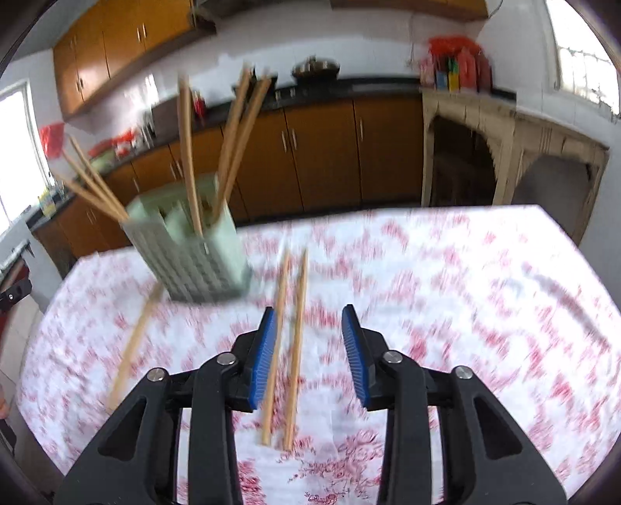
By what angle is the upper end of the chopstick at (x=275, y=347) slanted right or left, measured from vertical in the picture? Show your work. Ends: upper (x=288, y=248); lower (x=265, y=445)
Result: right by 7 degrees
